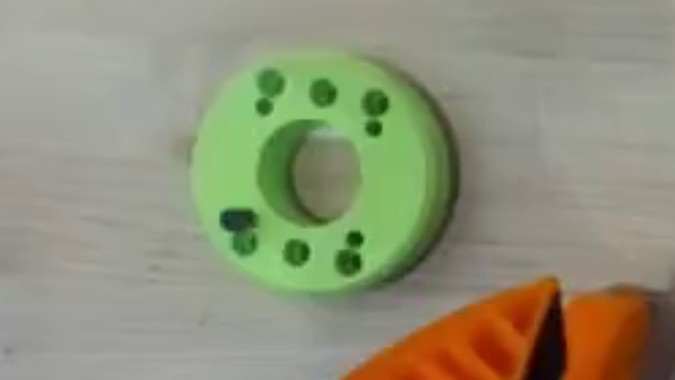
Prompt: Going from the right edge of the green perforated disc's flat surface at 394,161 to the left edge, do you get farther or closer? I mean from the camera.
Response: farther

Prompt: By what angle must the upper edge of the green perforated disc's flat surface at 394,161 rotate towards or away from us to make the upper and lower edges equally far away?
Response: turn it 3 degrees towards us

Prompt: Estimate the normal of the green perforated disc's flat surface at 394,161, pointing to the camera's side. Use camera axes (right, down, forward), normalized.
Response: x=-0.45, y=-0.03, z=-0.89

